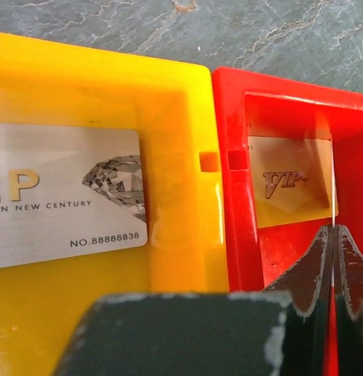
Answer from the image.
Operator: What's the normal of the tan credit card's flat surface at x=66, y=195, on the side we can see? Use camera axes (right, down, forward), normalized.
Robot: x=0.29, y=-0.06, z=-0.96
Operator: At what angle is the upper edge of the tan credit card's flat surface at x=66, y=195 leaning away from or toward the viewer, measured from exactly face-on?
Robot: 2 deg away from the viewer
